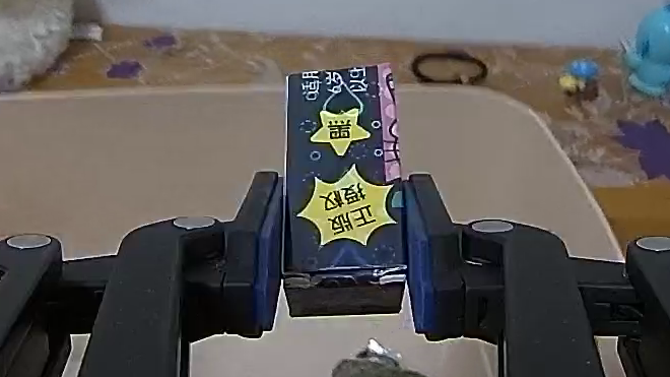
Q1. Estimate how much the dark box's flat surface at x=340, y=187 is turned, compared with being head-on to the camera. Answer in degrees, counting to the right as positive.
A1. -7

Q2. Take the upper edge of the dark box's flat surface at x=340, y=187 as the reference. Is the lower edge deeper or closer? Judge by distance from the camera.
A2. closer

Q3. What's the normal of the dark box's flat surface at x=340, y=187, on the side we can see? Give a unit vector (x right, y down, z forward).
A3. (-0.10, -0.53, -0.84)

